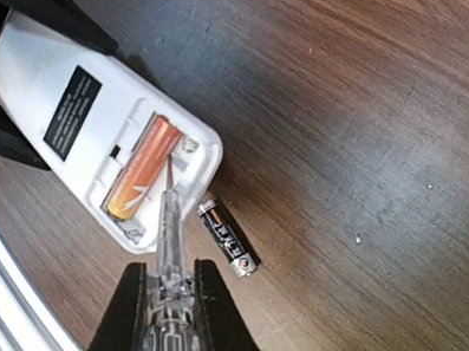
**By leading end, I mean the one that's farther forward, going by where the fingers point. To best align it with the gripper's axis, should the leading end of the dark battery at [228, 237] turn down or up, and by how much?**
turn it down by 31 deg

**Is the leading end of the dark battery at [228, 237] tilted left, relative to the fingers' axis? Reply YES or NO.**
YES

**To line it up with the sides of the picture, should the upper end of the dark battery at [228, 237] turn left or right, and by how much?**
turn it right by 32 deg

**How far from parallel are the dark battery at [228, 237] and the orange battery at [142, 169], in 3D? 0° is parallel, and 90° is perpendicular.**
70 deg

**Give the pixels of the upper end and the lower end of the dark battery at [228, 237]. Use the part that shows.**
[205, 200] and [251, 273]

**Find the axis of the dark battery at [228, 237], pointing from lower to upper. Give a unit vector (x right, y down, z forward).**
x=-0.54, y=-0.81, z=0.23

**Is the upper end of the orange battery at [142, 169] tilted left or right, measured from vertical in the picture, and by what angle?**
right by 30 deg

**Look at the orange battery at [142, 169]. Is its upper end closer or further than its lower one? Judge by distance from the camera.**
closer

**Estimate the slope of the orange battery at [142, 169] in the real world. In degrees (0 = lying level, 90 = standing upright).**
12 deg

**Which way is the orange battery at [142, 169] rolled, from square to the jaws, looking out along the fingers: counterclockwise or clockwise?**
clockwise

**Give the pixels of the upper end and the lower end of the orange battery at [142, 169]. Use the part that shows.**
[170, 119] and [114, 217]

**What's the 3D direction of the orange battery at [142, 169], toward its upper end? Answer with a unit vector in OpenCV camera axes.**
x=0.51, y=-0.82, z=-0.27

